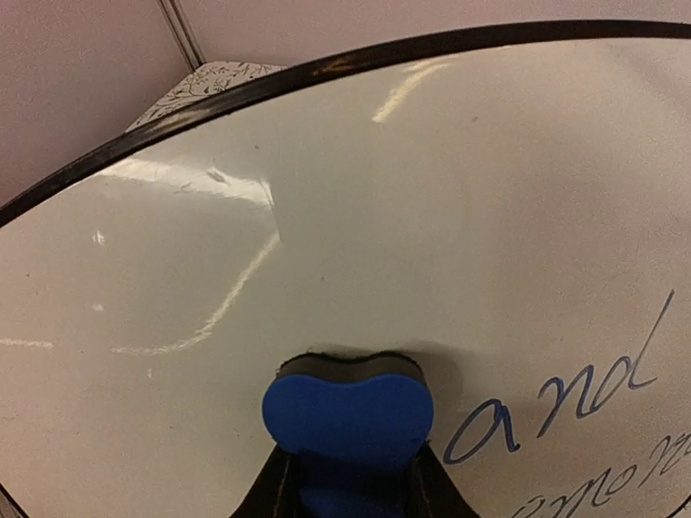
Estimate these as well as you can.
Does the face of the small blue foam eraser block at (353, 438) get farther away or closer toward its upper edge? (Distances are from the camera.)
Closer
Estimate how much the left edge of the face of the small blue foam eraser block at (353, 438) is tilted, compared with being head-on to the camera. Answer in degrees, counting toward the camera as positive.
-4
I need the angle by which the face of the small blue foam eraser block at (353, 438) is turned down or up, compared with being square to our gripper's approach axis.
21° up
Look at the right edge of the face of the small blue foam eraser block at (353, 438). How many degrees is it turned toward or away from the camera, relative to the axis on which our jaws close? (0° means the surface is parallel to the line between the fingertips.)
4° toward
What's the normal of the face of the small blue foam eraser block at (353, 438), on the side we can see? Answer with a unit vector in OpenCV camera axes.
x=-0.08, y=0.08, z=-0.99
